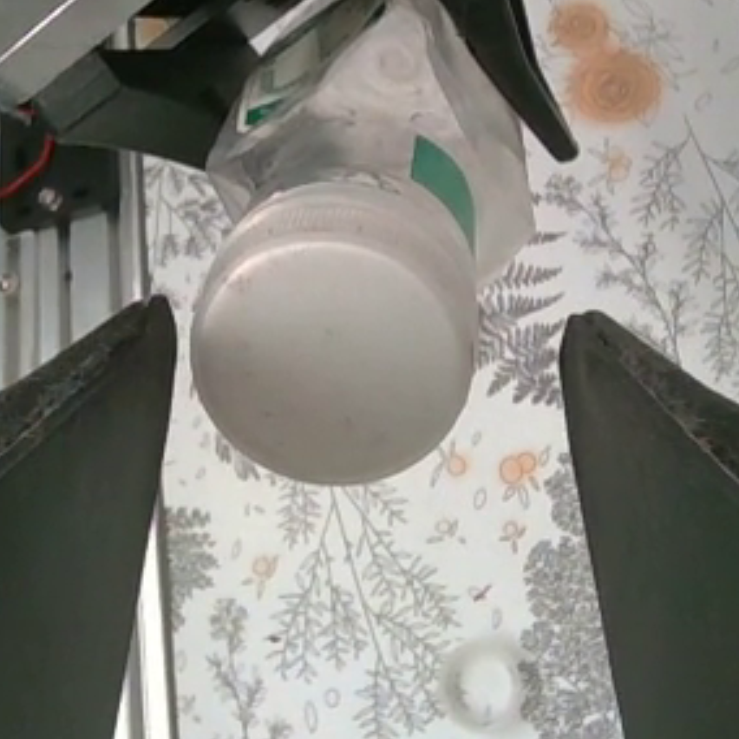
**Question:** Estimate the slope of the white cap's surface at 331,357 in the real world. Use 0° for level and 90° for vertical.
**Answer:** 45°

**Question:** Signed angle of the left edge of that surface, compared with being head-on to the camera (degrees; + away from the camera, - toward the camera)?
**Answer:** 3

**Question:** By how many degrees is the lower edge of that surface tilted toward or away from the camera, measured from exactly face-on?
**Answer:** Away by 24°

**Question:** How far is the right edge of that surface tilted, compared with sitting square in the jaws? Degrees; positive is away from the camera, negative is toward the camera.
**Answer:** 0

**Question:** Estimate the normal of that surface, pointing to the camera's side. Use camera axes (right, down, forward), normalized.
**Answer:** [-0.02, 0.42, -0.91]

